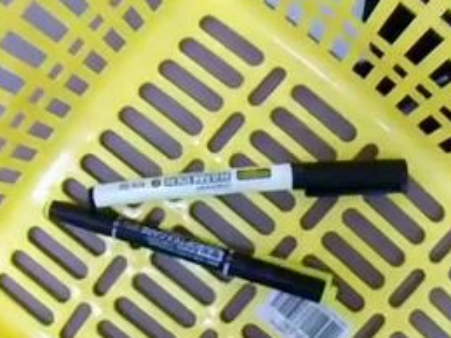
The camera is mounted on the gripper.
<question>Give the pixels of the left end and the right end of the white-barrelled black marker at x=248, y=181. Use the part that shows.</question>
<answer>x=90, y=197 and x=407, y=176</answer>
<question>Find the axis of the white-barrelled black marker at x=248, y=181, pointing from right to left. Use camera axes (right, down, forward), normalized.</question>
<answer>(-0.98, 0.07, 0.18)</answer>
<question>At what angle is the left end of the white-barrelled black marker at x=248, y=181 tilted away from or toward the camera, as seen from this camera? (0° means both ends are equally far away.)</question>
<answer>9 degrees away from the camera</answer>
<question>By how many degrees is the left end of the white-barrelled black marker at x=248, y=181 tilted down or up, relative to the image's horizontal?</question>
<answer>4 degrees down</answer>
